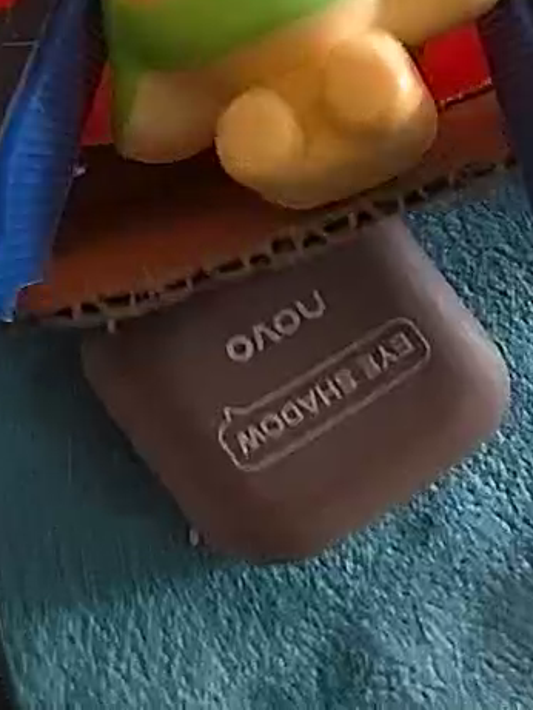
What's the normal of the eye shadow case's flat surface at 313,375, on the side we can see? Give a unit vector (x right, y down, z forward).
[0.15, 0.04, -0.99]

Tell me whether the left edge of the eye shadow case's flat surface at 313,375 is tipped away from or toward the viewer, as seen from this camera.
Toward the viewer.

